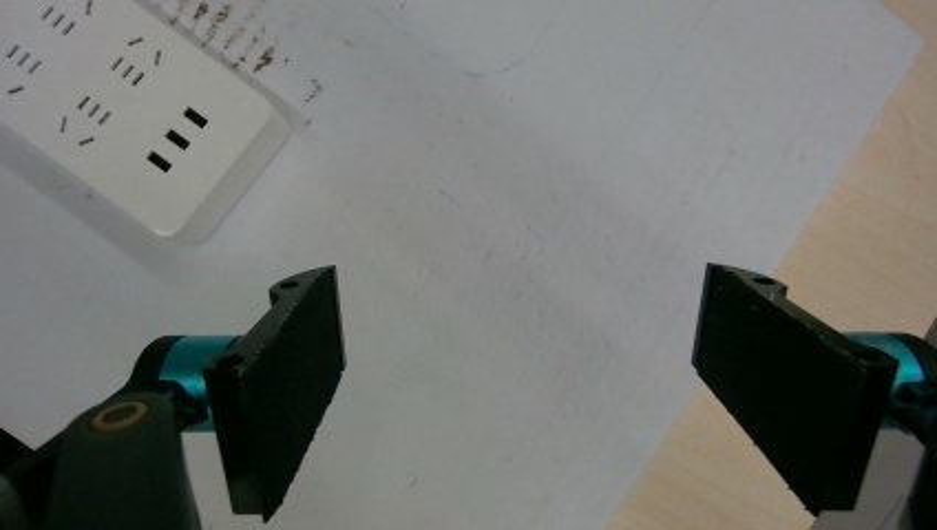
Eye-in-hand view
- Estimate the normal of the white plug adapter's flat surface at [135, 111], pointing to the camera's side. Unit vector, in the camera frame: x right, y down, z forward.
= x=0.10, y=-0.07, z=-0.99
